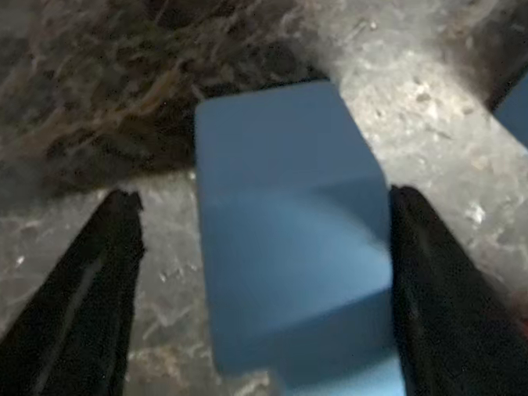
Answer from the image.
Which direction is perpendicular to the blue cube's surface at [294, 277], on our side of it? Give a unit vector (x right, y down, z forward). [0.17, 0.32, -0.93]
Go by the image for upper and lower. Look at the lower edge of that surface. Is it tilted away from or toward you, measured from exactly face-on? Away
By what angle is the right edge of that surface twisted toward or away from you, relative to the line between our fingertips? Away by 9 degrees
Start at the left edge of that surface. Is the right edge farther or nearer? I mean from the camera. Farther
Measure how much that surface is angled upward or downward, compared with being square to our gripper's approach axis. Up by 35 degrees
